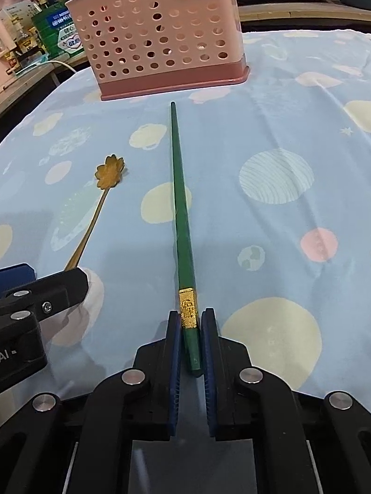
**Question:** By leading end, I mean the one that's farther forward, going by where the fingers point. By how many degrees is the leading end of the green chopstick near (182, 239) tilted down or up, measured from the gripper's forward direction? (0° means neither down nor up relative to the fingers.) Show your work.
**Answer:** Ends: upper (173, 101); lower (194, 376)
Axis, lower to upper (right, down, forward): [-0.07, -0.78, 0.62]
Fingers: [0.02, -0.25, 0.97]
Result: 37 deg up.

